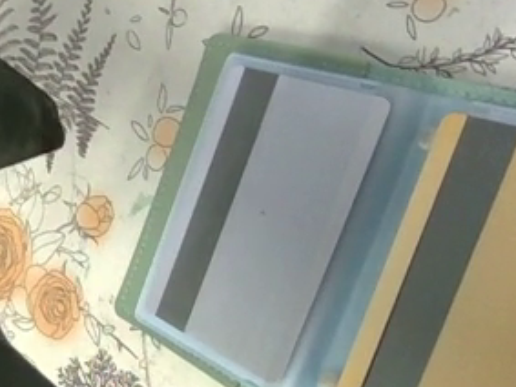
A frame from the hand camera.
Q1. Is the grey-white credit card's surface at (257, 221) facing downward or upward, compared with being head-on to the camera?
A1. Up

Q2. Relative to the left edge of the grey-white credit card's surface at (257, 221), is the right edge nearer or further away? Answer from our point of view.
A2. Nearer

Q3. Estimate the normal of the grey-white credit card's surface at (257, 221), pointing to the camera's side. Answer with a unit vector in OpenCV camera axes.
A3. [-0.54, -0.15, -0.83]

